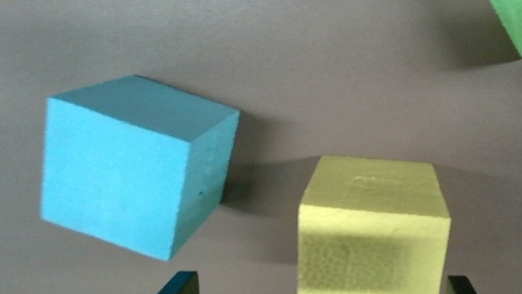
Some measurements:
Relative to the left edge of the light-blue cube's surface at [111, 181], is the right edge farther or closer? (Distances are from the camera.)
closer
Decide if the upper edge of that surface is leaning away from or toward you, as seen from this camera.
toward me
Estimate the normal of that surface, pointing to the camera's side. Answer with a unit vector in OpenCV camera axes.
x=-0.27, y=0.31, z=-0.91
